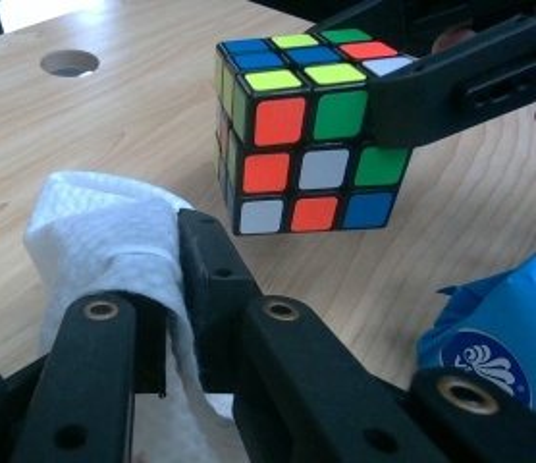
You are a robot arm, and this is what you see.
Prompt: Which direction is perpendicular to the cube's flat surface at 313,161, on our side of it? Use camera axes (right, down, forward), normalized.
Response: (0.21, 0.64, -0.74)

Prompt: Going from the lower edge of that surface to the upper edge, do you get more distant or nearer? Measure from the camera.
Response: nearer

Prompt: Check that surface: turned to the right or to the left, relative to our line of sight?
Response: to the right

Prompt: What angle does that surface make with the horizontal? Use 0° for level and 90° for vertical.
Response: 82 degrees

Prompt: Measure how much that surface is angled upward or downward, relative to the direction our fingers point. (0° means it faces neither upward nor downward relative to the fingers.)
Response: 22 degrees downward

